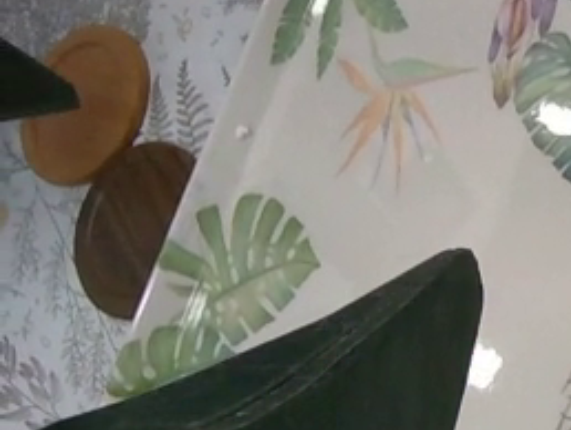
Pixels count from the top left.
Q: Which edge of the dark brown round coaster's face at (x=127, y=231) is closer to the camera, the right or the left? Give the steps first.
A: Normal (right, down, forward): x=-0.70, y=-0.15, z=-0.70
Result: right
